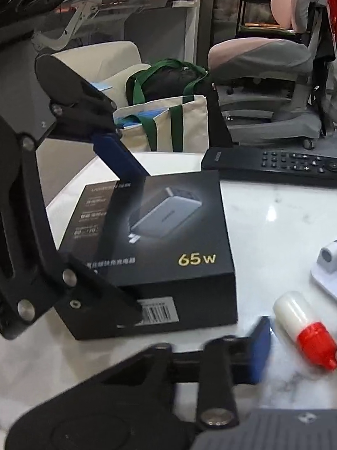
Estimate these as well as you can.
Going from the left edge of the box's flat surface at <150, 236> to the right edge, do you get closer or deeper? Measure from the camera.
closer
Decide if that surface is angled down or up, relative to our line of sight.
up
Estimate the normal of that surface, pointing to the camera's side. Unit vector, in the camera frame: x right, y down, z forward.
[-0.13, -0.78, -0.62]
